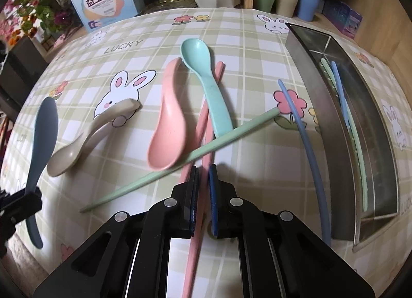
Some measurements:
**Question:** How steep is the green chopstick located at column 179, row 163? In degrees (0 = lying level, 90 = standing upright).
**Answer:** 3°

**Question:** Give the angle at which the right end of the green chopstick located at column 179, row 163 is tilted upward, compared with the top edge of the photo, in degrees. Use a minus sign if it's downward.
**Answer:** 27

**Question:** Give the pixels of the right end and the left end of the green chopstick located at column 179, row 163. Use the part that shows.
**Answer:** column 279, row 109 and column 79, row 211

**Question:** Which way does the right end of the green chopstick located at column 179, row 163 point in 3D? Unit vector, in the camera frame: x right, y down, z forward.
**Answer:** (0.88, -0.47, 0.06)

